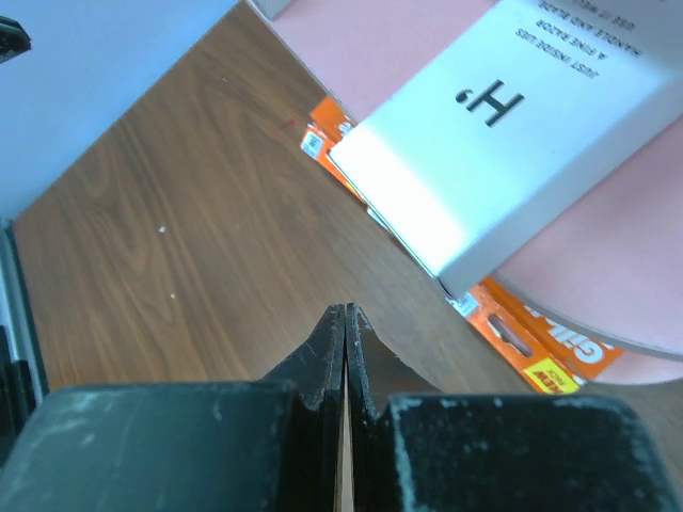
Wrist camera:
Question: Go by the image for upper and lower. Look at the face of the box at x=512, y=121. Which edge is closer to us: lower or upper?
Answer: Lower

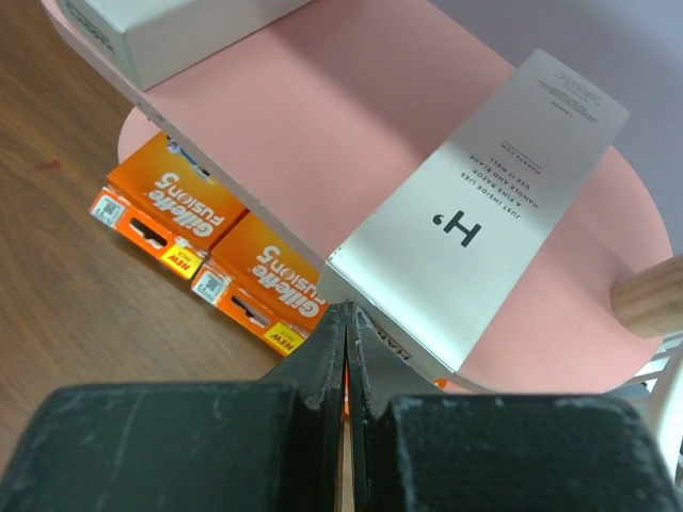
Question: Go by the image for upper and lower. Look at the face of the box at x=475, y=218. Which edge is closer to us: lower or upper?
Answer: Lower

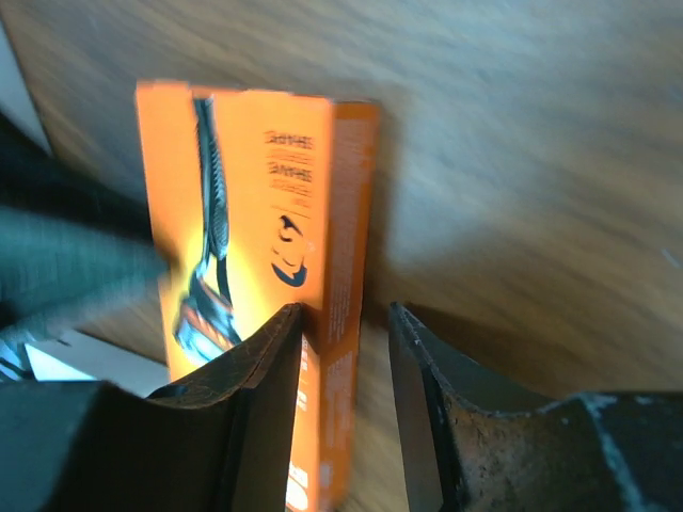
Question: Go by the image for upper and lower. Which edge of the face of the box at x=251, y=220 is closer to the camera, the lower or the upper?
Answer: Upper

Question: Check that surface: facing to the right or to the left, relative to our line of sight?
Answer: Left

